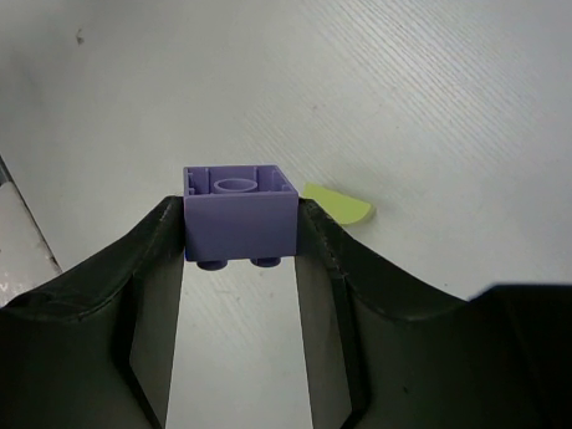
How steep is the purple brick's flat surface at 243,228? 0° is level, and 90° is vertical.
35 degrees
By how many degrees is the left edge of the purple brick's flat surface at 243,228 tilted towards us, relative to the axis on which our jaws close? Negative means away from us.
7
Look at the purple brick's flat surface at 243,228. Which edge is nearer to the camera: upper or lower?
the upper edge
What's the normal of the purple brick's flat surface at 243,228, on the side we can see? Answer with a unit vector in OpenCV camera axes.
x=0.19, y=0.32, z=-0.93
